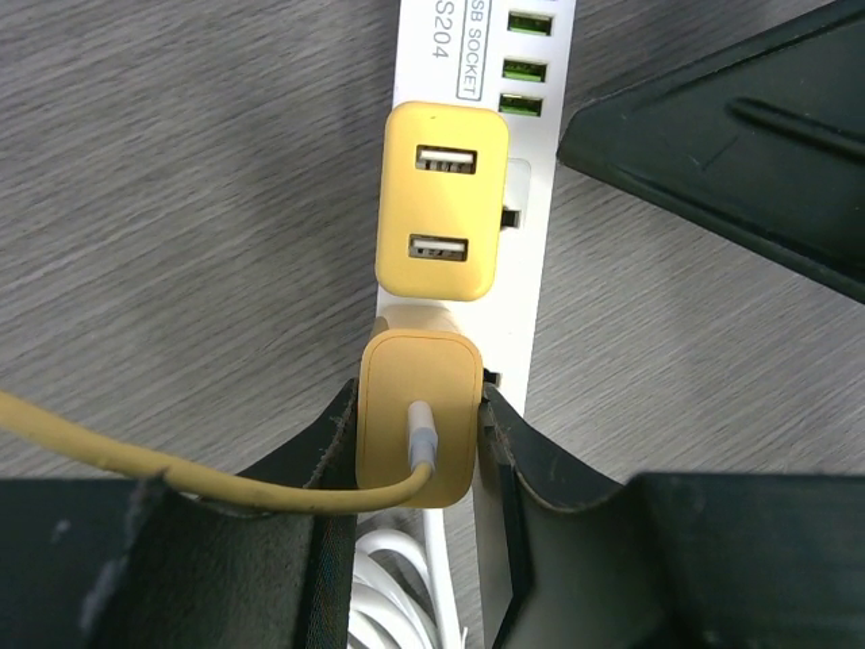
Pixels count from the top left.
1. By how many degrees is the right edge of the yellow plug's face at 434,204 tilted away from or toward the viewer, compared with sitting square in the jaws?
away by 3°
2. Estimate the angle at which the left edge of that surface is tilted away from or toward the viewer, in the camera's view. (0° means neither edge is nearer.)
toward by 4°
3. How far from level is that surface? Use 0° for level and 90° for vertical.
13°
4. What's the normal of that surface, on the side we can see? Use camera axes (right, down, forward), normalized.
x=0.06, y=0.23, z=-0.97
